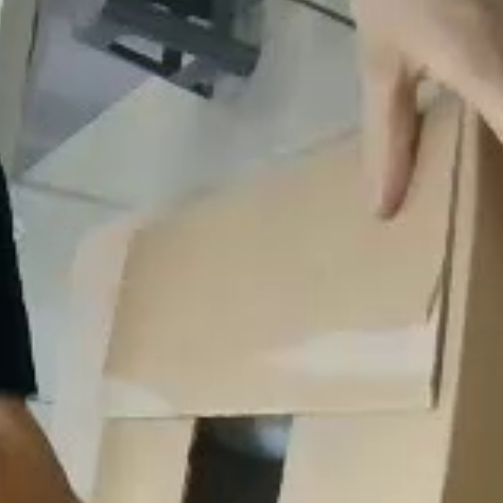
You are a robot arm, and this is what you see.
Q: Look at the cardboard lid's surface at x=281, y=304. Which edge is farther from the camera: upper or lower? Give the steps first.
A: Normal (right, down, forward): (-0.88, -0.25, -0.41)
Result: Upper
